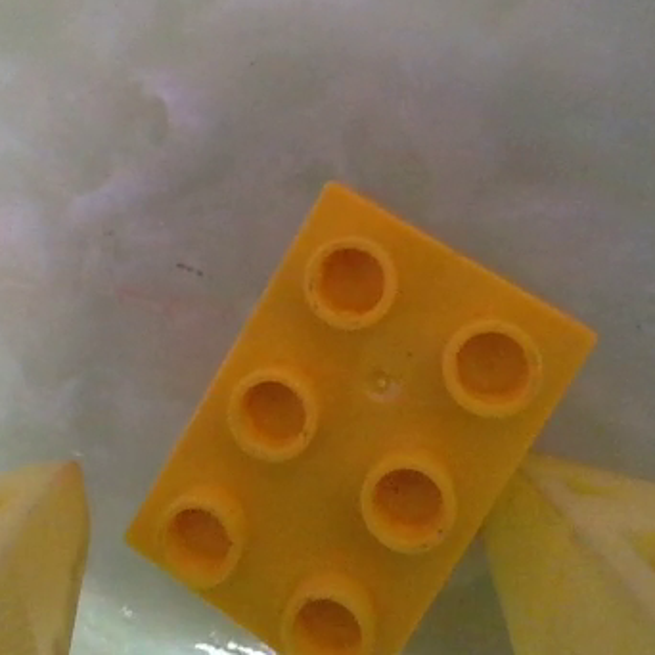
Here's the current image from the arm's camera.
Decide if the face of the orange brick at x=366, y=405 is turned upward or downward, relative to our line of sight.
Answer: Down.
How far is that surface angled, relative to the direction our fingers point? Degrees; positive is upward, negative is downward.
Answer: 27
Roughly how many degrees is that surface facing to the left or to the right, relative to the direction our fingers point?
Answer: Left by 14 deg.
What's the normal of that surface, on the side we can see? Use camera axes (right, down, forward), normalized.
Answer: [-0.17, 0.14, -0.98]
